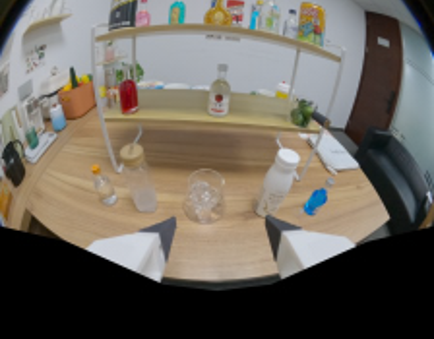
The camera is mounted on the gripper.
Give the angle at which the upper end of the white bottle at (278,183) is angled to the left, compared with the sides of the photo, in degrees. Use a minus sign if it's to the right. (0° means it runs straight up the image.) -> -23
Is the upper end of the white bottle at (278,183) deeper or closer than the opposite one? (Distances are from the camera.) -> closer
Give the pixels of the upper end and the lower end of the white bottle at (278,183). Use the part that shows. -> (291,149) and (262,216)
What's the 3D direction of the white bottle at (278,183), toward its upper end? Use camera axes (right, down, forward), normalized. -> (0.12, -0.79, -0.60)
